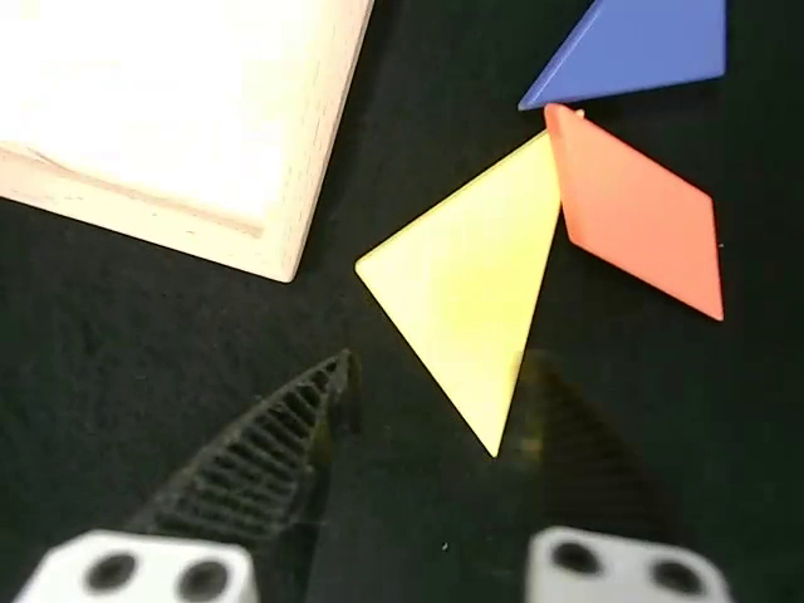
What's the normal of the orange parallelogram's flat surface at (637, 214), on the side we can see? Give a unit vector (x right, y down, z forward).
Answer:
[0.02, 0.27, -0.96]
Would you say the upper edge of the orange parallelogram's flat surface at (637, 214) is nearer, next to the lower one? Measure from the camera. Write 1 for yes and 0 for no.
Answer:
1
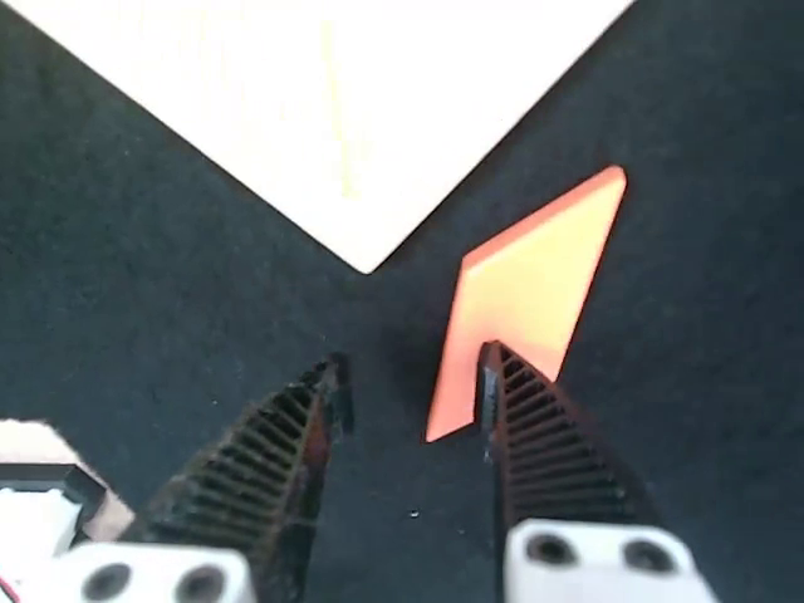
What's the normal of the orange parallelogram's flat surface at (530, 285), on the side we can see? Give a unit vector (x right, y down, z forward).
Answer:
[-0.06, 0.48, -0.88]
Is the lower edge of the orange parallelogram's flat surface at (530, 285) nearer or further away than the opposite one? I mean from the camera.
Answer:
further away
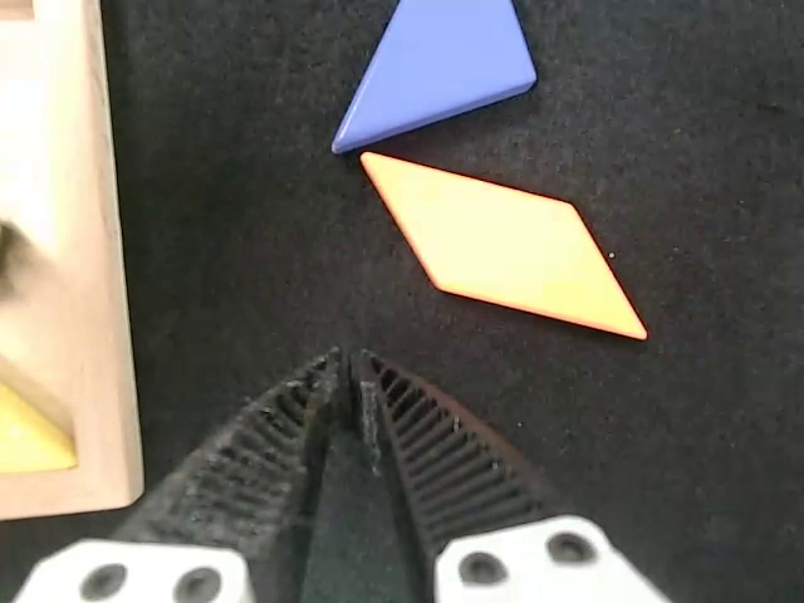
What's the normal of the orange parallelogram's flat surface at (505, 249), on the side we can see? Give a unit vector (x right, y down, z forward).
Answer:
[0.03, -0.02, -1.00]
